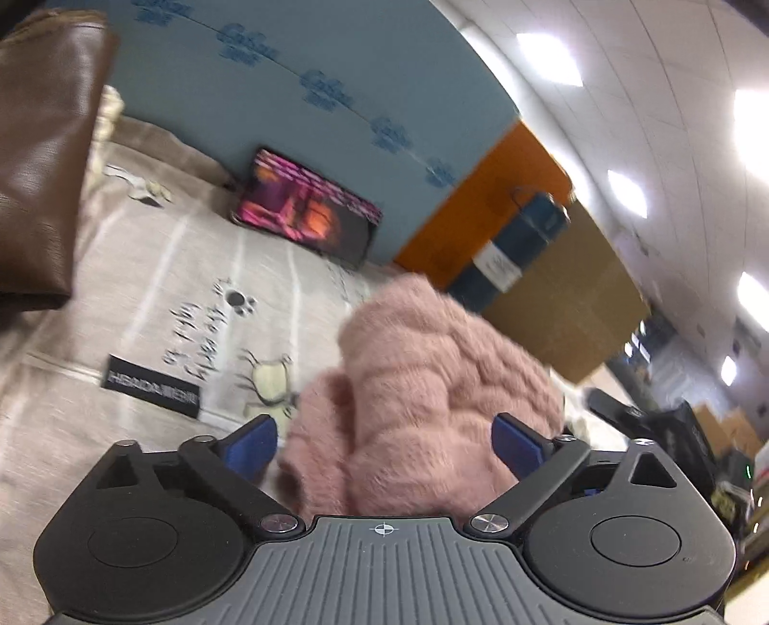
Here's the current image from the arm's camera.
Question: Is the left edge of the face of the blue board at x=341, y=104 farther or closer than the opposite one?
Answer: Closer.

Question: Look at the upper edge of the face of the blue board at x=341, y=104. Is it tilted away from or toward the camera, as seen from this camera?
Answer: Toward the camera.

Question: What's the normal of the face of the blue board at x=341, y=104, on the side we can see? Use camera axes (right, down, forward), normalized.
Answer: [0.42, 0.67, -0.61]

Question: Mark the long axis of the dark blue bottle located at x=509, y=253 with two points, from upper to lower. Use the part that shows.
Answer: x=557, y=200 and x=460, y=306

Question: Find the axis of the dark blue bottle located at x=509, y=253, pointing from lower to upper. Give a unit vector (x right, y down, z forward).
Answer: [0.60, -0.71, -0.38]

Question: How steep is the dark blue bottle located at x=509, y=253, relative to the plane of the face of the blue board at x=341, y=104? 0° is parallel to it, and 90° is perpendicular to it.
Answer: 1°.

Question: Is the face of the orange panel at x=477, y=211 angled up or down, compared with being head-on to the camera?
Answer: Down.

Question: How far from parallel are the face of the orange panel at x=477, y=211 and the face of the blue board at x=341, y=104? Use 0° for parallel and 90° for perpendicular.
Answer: 21°.

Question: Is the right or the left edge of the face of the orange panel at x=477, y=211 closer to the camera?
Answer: The left edge.

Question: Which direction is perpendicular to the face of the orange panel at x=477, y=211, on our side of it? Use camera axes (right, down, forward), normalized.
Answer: [0.13, 0.59, -0.80]

